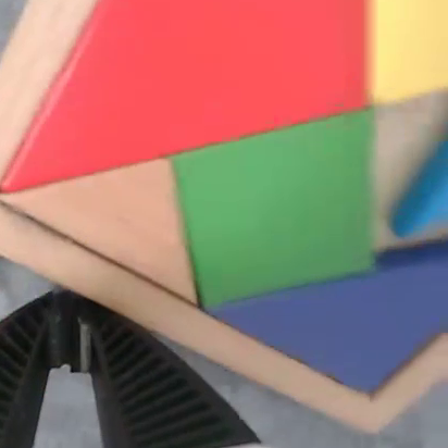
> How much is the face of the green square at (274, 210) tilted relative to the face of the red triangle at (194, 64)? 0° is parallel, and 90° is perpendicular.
2 degrees.
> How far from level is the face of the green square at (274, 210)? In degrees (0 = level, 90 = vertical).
2 degrees.
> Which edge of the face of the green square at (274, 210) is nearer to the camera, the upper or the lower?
The upper edge.
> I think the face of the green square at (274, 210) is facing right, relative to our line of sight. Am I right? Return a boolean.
True
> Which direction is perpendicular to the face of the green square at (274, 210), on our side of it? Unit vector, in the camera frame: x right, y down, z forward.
[0.19, 0.36, -0.91]
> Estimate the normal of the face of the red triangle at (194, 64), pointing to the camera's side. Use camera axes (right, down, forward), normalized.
[0.22, 0.37, -0.90]
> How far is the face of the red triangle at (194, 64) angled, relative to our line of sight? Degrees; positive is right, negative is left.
10
